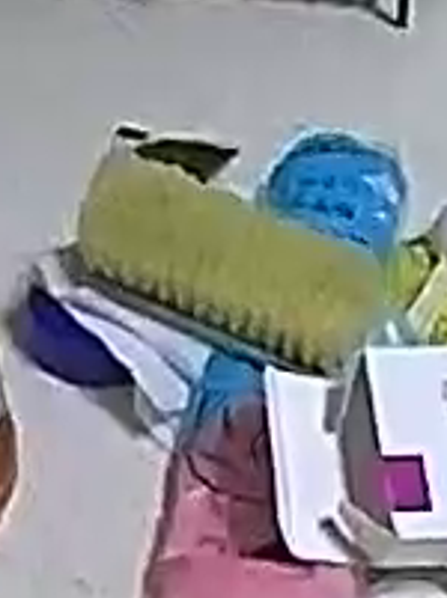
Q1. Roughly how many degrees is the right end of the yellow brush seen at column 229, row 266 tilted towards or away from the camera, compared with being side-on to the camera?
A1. 15° towards the camera

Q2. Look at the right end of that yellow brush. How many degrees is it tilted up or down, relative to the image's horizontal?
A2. 23° down

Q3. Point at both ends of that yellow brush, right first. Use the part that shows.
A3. column 379, row 329 and column 79, row 204

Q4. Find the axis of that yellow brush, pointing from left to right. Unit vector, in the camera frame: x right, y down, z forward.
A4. [0.89, 0.37, -0.25]

